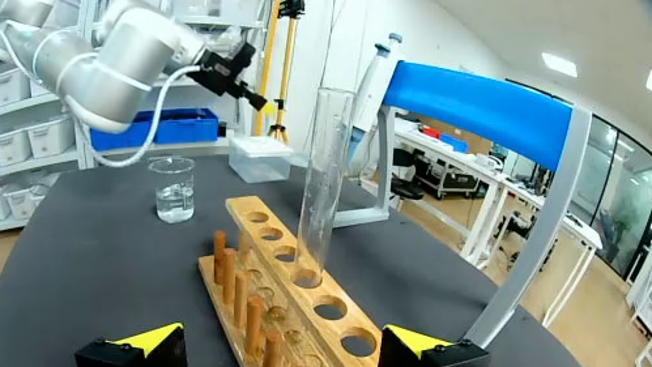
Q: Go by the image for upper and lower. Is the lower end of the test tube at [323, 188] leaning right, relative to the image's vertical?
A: no
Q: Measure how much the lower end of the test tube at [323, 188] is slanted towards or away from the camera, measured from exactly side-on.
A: 22° away
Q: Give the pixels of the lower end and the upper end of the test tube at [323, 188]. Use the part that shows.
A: [304, 287] and [340, 89]
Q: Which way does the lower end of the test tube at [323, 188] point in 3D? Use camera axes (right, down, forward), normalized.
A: (-0.17, 0.93, 0.31)
